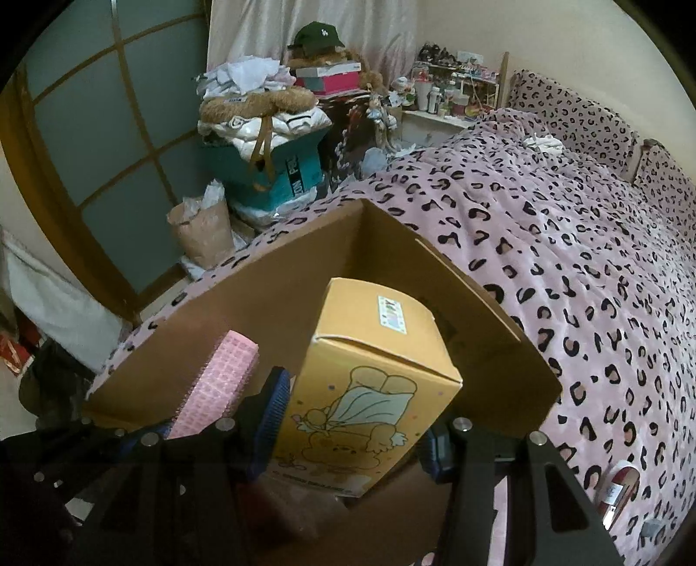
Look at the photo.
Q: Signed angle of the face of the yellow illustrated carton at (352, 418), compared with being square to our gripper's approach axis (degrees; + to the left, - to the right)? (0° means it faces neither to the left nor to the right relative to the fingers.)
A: 6
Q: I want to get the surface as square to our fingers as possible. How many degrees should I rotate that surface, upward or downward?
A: turn it 8 degrees up
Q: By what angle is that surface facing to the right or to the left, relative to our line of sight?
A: 6 degrees left
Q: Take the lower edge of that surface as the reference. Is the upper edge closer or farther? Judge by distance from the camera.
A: closer
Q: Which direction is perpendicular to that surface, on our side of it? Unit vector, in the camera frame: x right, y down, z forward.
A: (-0.09, 0.32, -0.94)
